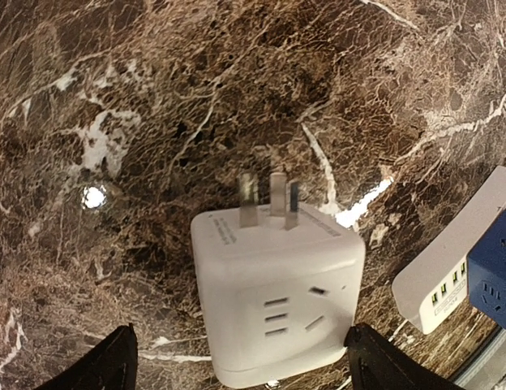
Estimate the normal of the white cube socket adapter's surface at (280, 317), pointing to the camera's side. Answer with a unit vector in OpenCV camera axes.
x=0.25, y=0.25, z=-0.94

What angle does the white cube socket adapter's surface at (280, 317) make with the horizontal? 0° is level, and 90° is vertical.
0°

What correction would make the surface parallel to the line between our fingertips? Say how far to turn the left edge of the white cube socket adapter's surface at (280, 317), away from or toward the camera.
turn it away from the camera by 12°

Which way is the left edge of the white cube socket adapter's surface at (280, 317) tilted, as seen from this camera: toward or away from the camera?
toward the camera

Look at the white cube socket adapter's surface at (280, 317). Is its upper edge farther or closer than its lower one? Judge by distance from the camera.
closer

